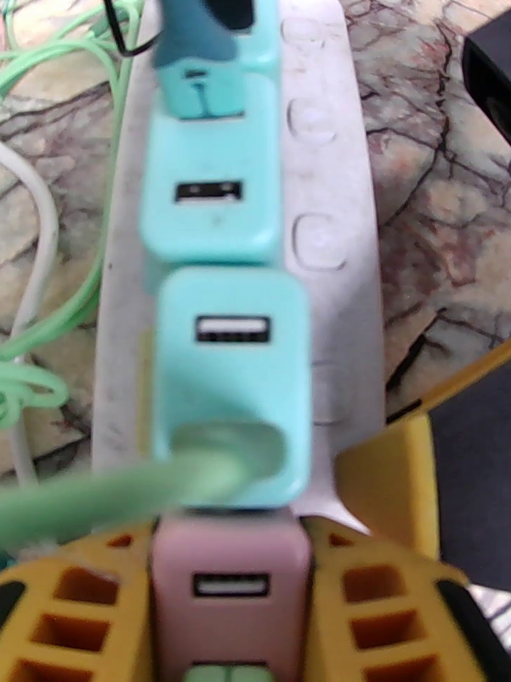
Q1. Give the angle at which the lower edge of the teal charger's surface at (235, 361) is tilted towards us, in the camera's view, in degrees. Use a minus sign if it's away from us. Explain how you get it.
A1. Normal (right, down, forward): x=0.05, y=-0.22, z=-0.98
Result: 10

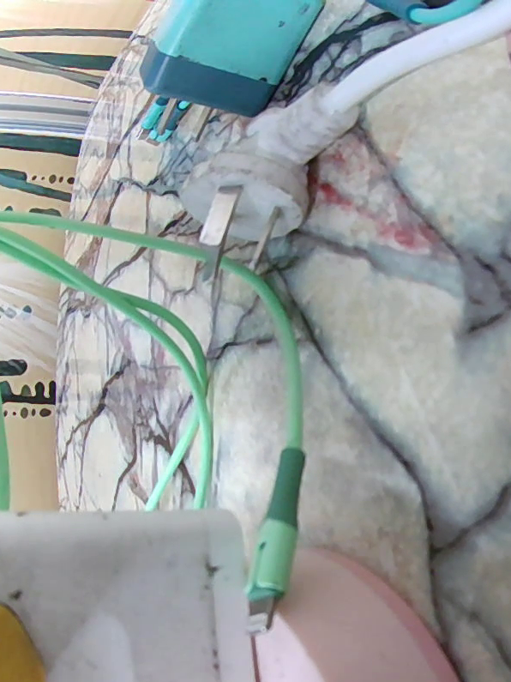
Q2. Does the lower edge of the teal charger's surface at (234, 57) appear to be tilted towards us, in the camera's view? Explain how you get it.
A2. Normal (right, down, forward): x=0.33, y=0.68, z=-0.66
Result: no

